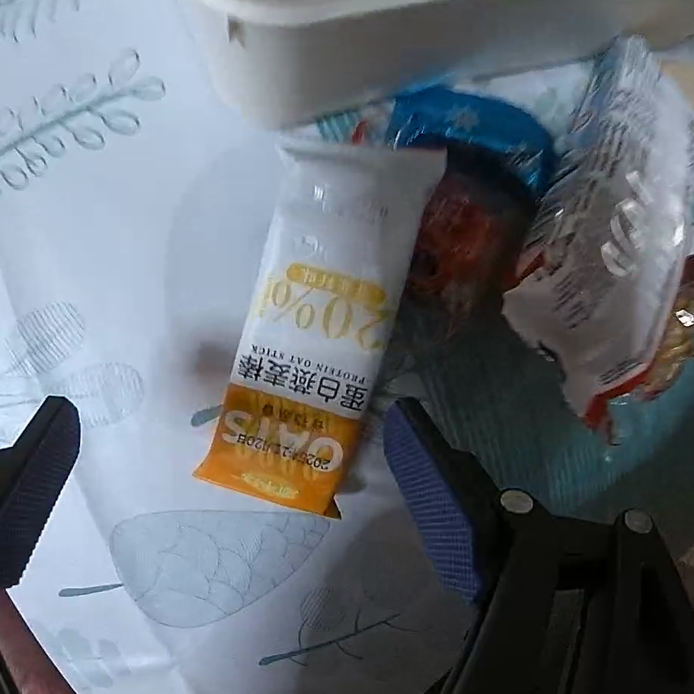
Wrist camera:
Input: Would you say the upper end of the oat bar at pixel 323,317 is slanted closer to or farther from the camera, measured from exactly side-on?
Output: Closer.
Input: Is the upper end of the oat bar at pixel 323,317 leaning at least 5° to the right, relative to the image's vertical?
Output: Yep.
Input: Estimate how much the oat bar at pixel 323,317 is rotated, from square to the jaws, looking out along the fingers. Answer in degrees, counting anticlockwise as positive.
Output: -14
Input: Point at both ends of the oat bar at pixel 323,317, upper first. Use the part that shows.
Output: 373,128 and 261,503
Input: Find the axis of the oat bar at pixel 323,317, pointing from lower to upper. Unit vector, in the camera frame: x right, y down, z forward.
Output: [0.29, -0.94, -0.18]
